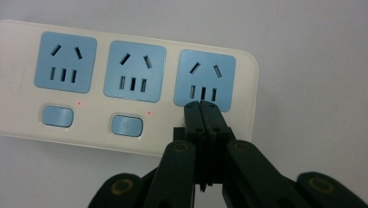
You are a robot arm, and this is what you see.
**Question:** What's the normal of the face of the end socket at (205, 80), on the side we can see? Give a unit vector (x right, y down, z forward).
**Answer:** [0.02, -0.04, -1.00]

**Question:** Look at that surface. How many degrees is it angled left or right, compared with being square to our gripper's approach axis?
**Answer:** right by 2 degrees

